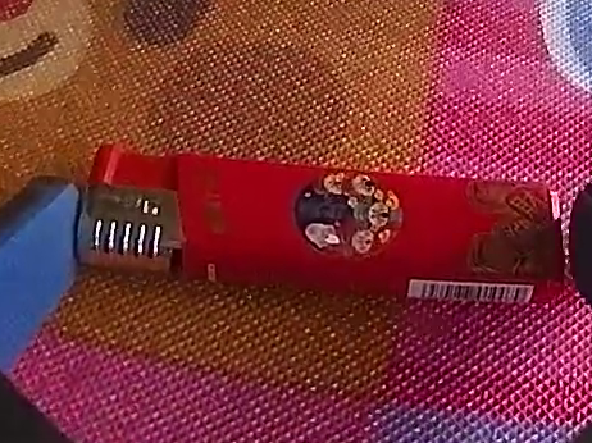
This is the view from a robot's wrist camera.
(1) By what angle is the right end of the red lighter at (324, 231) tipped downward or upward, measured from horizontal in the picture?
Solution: 6 deg down
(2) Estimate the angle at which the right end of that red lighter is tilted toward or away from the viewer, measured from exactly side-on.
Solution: 3 deg away
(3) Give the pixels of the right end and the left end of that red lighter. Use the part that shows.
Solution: (566, 252) and (83, 199)
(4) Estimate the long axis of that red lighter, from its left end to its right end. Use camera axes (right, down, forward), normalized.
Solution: x=0.99, y=0.11, z=0.01
